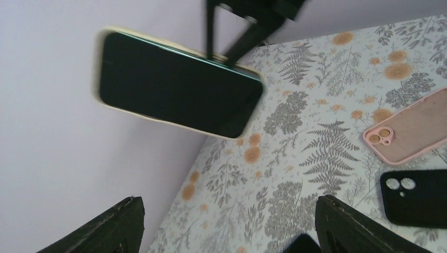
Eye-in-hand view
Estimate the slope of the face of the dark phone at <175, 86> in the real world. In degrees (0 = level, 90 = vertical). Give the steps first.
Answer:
Normal (right, down, forward): x=0.10, y=0.53, z=-0.85
Up: x=-0.53, y=-0.56, z=-0.64
Result: 79°.
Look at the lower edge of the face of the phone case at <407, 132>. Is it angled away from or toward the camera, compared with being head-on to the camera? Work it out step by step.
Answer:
Normal (right, down, forward): x=-0.54, y=-0.55, z=-0.64
Result: Toward the camera.
